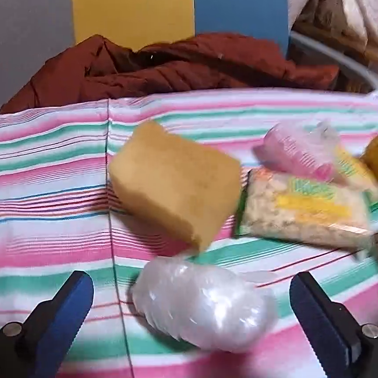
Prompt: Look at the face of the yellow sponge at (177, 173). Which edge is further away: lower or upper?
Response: The upper edge

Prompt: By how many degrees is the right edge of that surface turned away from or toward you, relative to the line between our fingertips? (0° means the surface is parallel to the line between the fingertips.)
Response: 4 degrees away from me

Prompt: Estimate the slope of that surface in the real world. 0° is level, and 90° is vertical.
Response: 16 degrees

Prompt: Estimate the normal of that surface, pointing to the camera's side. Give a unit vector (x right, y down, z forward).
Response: x=0.08, y=-0.51, z=-0.86

